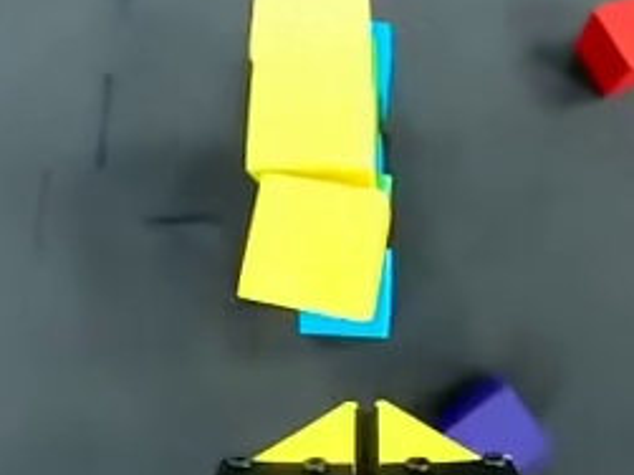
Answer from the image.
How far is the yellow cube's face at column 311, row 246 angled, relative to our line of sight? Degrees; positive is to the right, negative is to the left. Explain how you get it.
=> Normal (right, down, forward): x=-0.13, y=-0.14, z=-0.98
Result: -8
